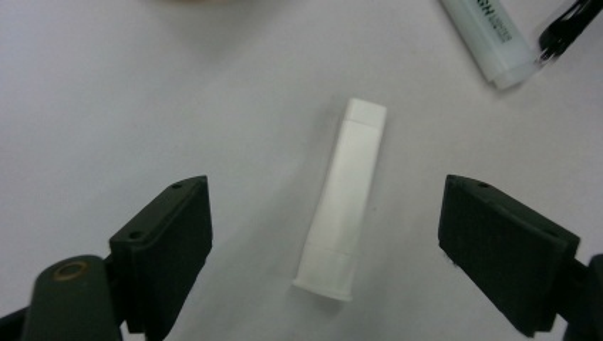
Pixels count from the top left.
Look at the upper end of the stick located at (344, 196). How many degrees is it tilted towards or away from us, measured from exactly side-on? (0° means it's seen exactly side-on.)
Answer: 0 degrees
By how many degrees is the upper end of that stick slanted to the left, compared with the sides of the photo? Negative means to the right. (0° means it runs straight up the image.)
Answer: -14
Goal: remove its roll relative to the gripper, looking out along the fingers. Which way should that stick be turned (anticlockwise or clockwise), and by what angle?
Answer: Turn it 16 degrees anticlockwise
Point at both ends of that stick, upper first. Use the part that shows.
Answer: (368, 100) and (318, 294)
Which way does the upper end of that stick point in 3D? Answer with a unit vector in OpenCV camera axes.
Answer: x=0.25, y=-0.97, z=0.05
